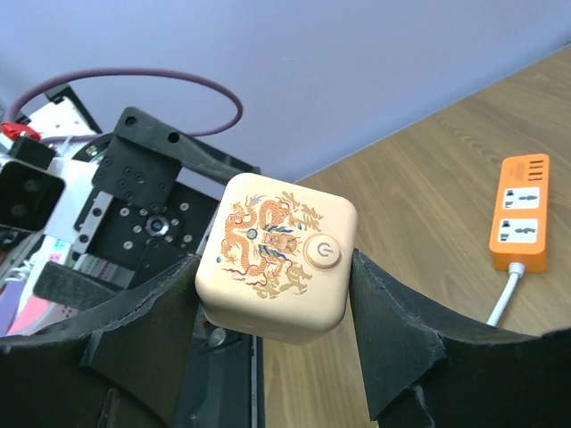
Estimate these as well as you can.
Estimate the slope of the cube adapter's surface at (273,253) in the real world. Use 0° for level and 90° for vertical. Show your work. Normal (right, down, forward): [0.11, -0.44, -0.89]
Up: [-0.48, -0.70, -0.53]
Result: 43°
